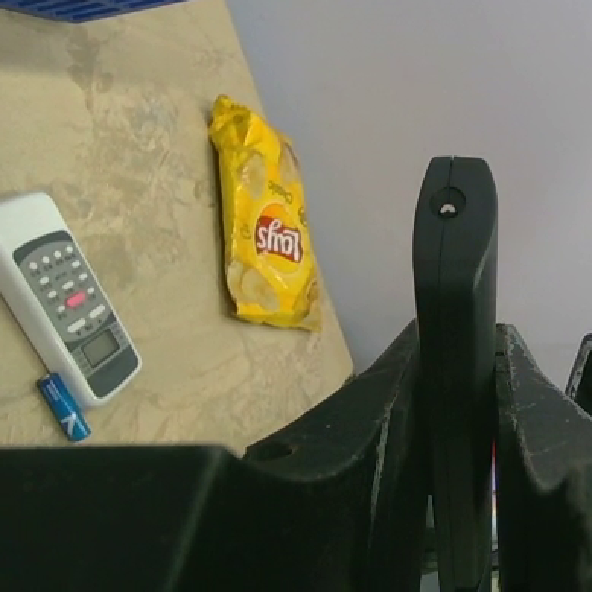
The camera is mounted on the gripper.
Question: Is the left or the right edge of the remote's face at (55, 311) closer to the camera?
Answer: left

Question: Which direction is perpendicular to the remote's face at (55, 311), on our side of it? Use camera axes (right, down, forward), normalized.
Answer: [0.86, -0.25, -0.44]

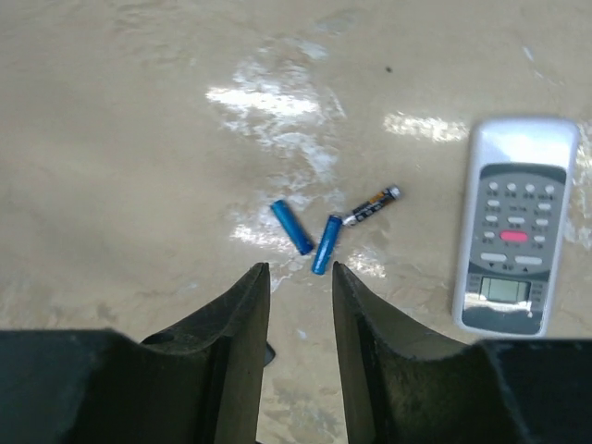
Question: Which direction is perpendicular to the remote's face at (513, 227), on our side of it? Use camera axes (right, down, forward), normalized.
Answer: [-0.29, 0.15, -0.95]

